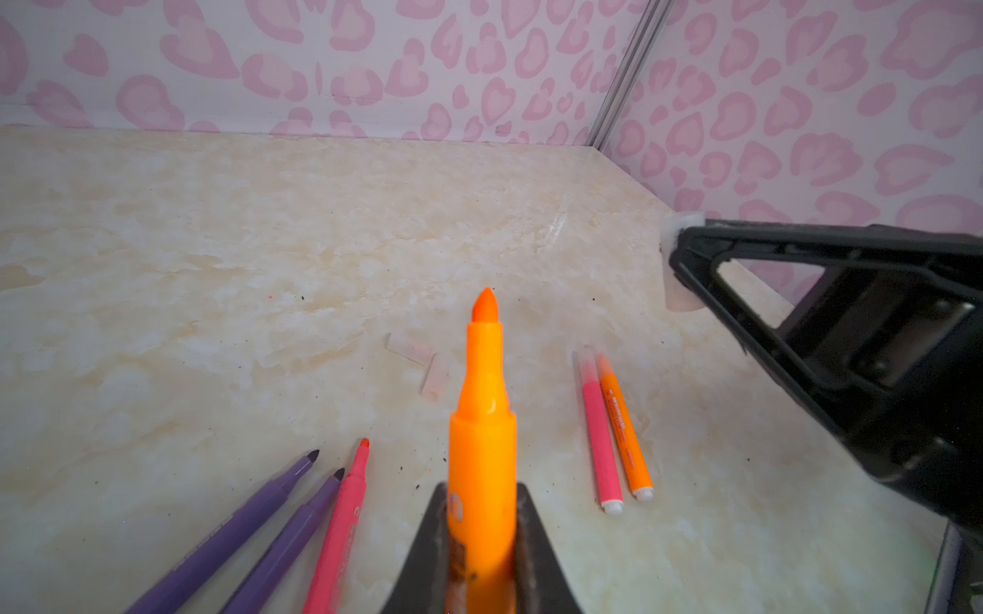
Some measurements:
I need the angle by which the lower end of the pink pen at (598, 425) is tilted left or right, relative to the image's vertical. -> Right by 10 deg.
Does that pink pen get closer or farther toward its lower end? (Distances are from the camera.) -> Closer.
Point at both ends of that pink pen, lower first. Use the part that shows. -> (614, 514) and (584, 347)
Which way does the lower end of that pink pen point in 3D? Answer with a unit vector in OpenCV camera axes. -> [-0.05, 0.68, -0.73]
